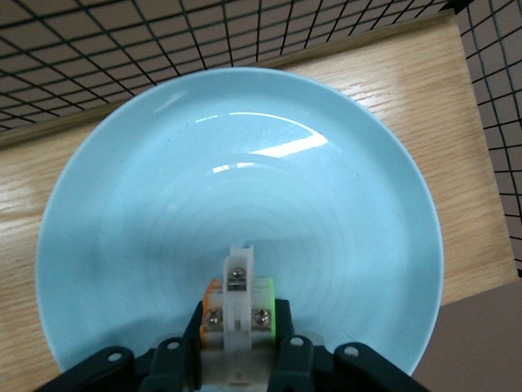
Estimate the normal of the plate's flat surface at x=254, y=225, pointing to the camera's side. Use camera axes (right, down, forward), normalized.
(0.06, 0.02, -1.00)
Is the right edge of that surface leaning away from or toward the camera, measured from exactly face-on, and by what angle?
2° away
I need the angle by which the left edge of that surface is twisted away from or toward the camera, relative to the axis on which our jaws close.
4° toward
